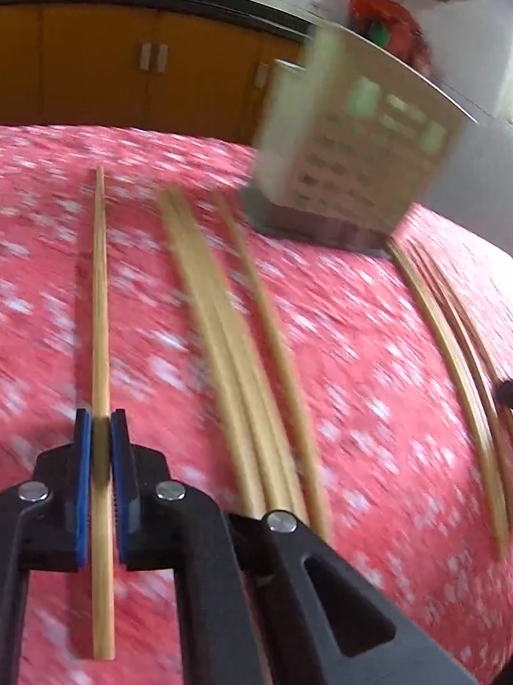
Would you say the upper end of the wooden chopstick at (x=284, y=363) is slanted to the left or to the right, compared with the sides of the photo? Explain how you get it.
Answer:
Ends: upper (x=215, y=191); lower (x=323, y=543)
Result: Left.
